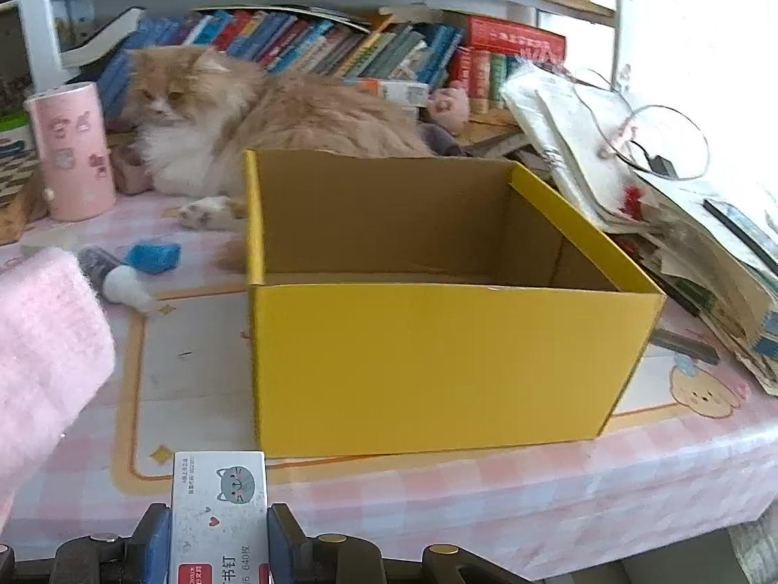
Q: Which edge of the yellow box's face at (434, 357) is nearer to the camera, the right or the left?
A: the left edge
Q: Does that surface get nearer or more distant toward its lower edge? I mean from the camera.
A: more distant
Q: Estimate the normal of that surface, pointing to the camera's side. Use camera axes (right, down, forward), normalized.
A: (0.23, 0.54, -0.81)
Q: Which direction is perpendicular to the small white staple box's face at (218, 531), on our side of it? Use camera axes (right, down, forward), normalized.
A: (0.22, -0.82, -0.52)
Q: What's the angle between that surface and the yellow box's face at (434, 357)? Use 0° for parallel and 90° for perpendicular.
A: 88 degrees
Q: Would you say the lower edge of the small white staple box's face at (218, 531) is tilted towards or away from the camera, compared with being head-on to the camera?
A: towards
